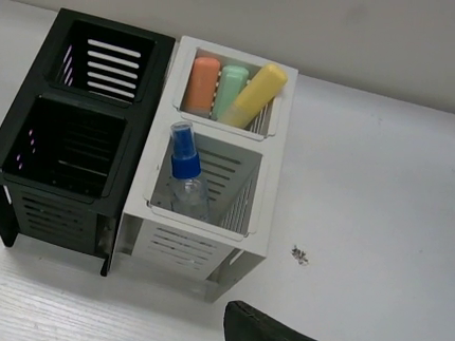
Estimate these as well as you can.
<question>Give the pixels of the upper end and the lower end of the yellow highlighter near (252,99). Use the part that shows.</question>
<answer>(281,68) and (226,127)</answer>
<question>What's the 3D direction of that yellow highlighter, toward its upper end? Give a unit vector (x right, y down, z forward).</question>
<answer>[0.67, -0.67, -0.32]</answer>
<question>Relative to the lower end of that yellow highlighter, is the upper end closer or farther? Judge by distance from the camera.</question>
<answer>closer</answer>
